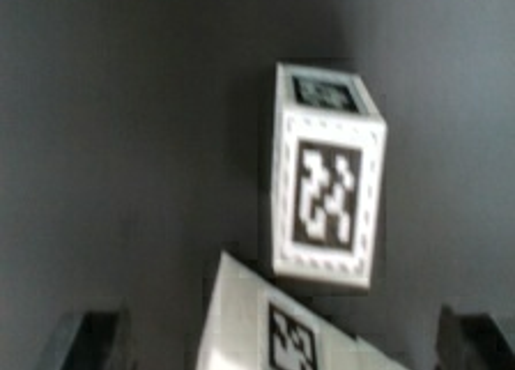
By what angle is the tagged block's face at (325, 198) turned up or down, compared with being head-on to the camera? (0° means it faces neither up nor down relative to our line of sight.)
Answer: 25 degrees down
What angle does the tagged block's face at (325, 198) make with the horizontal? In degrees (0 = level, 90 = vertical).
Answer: 0 degrees
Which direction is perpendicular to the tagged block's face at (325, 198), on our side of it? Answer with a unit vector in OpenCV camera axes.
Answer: [-0.02, 0.39, -0.92]
